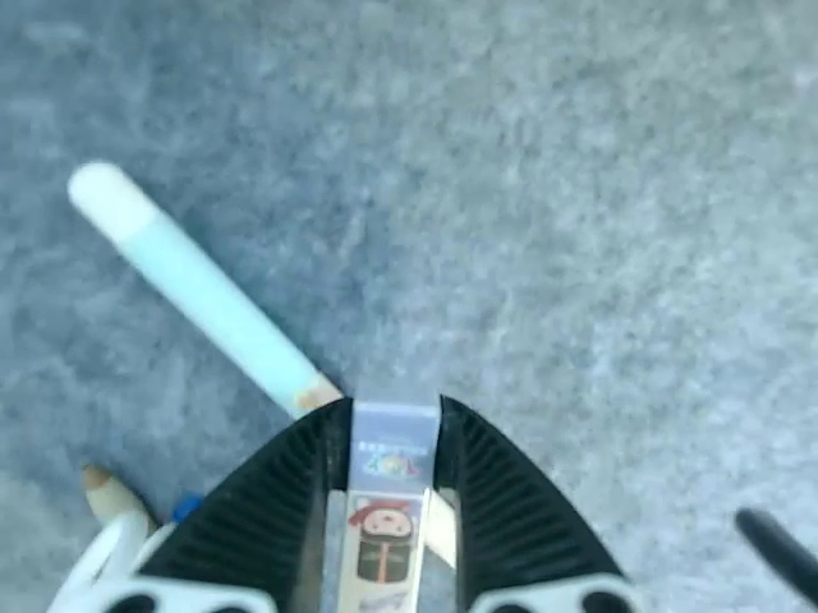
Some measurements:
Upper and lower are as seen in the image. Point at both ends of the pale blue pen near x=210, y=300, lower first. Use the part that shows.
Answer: x=324, y=414 and x=78, y=168
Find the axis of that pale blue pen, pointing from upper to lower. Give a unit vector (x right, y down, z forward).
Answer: x=0.59, y=0.72, z=0.36
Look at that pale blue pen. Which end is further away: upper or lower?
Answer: Lower
